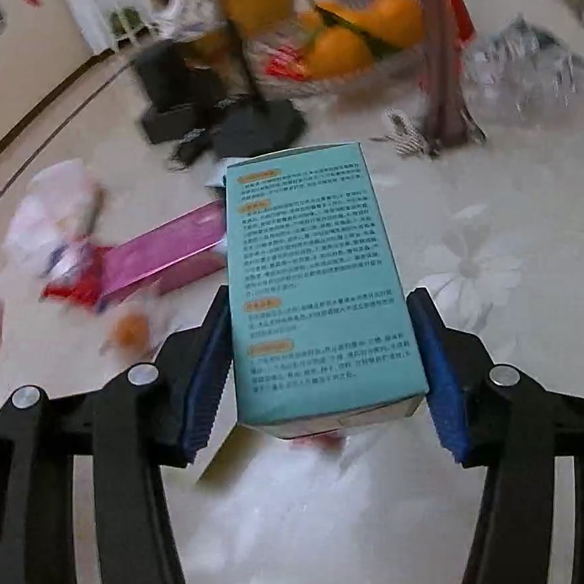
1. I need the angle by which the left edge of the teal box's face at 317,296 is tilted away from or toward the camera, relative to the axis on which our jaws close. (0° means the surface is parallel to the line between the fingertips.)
away by 7°
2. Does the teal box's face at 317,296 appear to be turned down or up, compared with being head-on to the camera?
up
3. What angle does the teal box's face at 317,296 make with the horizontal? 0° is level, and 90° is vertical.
13°
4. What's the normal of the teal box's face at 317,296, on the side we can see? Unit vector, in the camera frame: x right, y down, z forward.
[-0.18, -0.40, -0.90]
